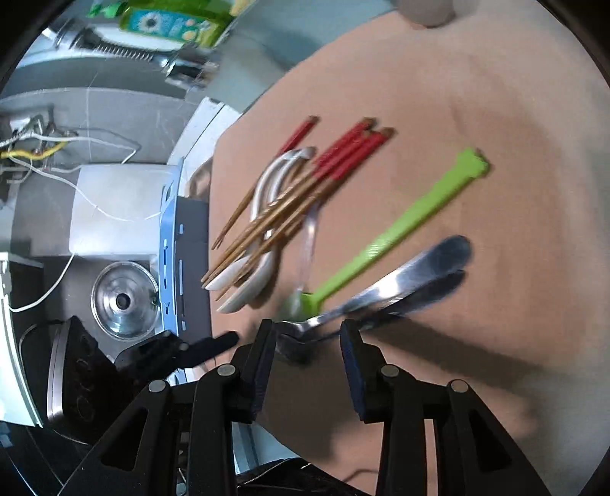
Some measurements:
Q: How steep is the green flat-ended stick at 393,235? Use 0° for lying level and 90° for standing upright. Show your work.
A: Ends: right 482,156; left 299,310
Axis, left to right (right, down, forward): [0.58, -0.60, -0.56]
Up: [-0.73, -0.04, -0.68]
Result: 1 degree
